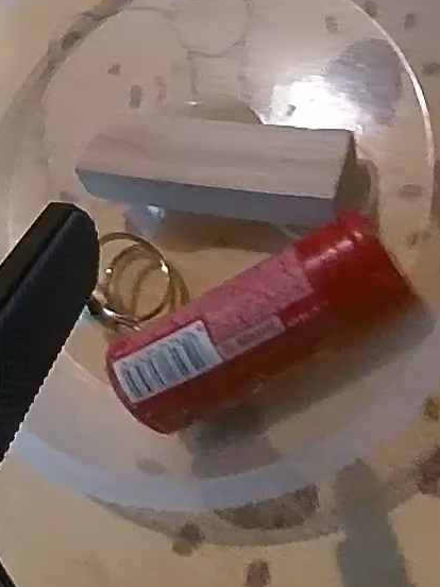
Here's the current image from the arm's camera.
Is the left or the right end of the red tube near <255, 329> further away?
the left end
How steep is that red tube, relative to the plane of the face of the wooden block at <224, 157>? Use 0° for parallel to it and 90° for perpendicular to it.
14 deg
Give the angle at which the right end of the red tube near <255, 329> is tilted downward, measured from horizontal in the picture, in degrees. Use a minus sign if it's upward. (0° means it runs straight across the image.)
-30
